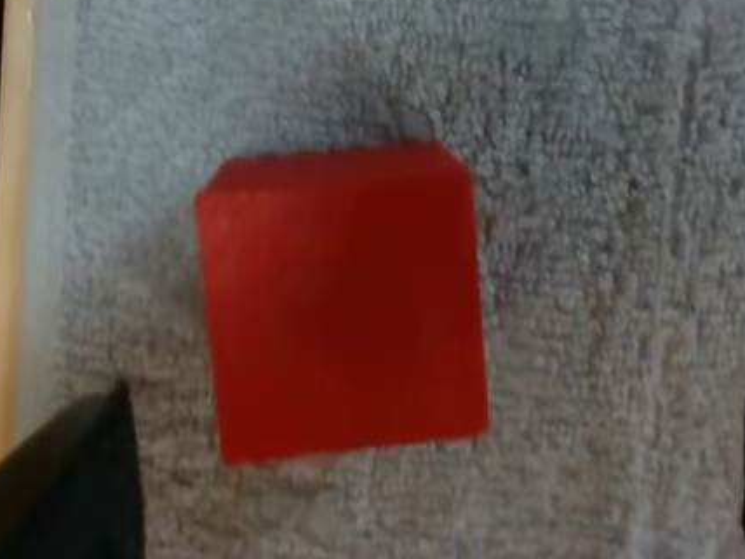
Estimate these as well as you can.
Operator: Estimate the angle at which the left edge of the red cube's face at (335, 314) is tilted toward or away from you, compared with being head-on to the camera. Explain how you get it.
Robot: Normal (right, down, forward): x=0.06, y=0.20, z=-0.98
Result: 1° toward me
